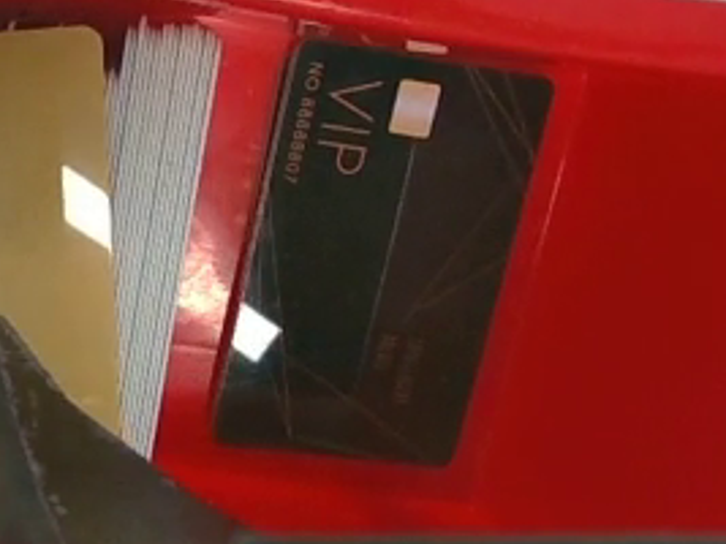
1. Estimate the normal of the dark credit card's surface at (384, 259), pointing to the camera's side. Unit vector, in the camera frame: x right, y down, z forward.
[0.37, 0.26, -0.89]
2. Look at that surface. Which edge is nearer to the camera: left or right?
Left
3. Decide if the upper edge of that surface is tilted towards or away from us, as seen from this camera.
Towards
